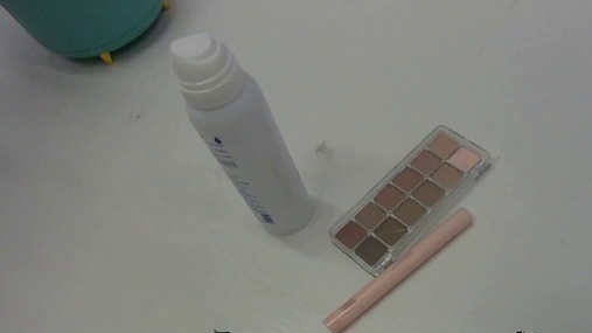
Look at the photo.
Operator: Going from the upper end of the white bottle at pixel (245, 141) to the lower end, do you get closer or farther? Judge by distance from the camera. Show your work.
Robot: Ends: lower (293, 234); upper (189, 33)
Axis, upper to lower (right, down, forward): [0.26, 0.65, 0.72]
Result: Farther
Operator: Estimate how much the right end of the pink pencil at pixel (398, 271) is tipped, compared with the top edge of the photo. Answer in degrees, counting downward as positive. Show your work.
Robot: Ends: right (470, 212); left (328, 329)
Result: -40
